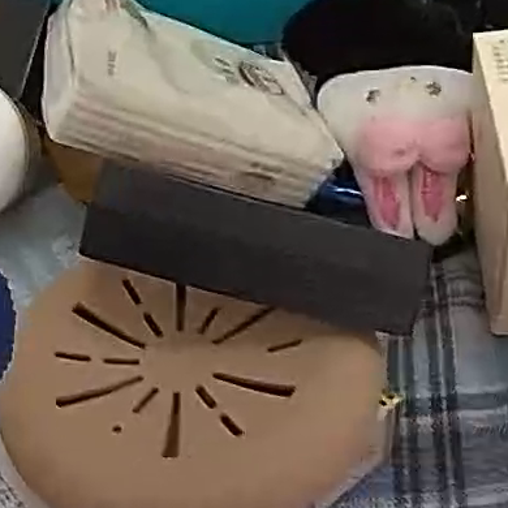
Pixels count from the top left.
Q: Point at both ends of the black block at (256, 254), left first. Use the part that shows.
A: (90, 201) and (424, 300)
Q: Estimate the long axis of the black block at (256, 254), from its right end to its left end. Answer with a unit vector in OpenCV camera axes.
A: x=-0.95, y=-0.28, z=-0.13
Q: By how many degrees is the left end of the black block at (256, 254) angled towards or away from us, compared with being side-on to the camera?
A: 8° towards.
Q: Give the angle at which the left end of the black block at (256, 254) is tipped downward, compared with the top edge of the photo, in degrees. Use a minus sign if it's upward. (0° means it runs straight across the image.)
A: -16
